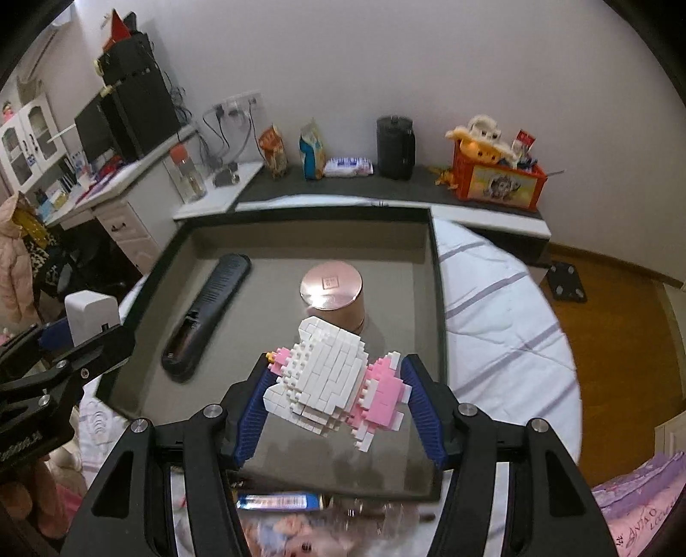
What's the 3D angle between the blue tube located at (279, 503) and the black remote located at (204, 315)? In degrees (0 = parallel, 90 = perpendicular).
64 degrees
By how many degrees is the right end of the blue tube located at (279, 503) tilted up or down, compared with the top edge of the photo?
up by 1 degree
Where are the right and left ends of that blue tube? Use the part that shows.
(322, 500) and (236, 502)
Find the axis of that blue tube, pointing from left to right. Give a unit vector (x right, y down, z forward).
x=0.98, y=-0.22, z=0.01
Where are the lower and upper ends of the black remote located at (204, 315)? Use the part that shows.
(171, 379) and (242, 253)
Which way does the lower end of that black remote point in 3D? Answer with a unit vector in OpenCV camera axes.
x=-0.28, y=0.76, z=-0.58
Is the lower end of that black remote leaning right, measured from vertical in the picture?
no
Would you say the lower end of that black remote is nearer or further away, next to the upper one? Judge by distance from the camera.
nearer
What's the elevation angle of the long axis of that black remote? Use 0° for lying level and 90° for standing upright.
0 degrees
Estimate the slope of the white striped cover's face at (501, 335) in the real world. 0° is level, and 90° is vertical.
1 degree
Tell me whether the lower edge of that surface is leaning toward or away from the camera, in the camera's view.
toward
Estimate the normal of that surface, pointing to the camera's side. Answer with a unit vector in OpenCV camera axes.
x=-0.12, y=-0.63, z=-0.77
